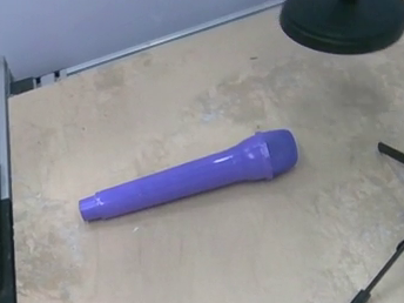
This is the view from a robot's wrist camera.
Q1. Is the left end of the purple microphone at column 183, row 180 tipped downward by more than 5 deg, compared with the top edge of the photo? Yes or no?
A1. Yes.

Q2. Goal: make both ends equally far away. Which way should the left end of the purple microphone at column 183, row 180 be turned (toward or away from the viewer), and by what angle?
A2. Turn it toward the viewer by 3 deg.

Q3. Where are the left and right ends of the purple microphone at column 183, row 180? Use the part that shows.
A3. column 80, row 211 and column 296, row 147

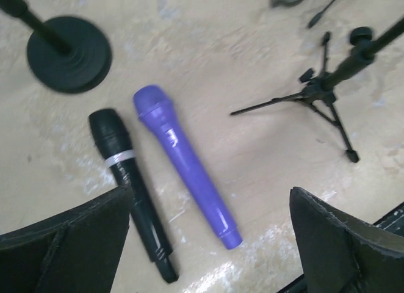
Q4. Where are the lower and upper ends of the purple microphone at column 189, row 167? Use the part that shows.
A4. column 236, row 246 and column 142, row 88

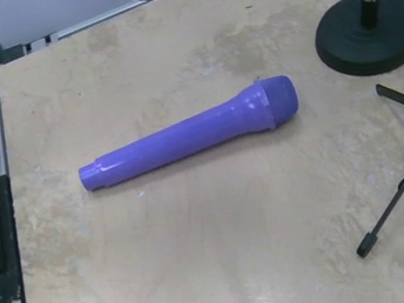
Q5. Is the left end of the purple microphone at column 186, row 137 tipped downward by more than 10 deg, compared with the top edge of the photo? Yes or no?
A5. Yes.

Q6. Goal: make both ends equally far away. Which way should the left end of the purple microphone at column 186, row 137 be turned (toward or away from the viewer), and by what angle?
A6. Turn it toward the viewer by 5 deg.

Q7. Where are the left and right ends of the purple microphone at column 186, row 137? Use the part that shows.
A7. column 81, row 181 and column 295, row 93

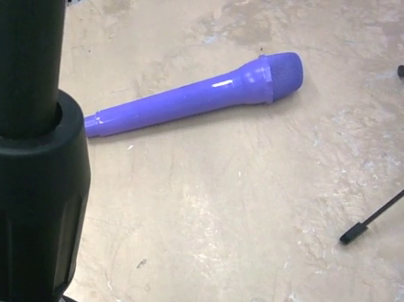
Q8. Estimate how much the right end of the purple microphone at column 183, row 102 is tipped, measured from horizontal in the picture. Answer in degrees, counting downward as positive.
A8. -15

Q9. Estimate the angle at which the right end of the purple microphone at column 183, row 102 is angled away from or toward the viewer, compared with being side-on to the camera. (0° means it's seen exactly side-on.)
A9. Toward by 3 deg.

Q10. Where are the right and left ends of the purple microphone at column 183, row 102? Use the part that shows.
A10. column 303, row 71 and column 85, row 128

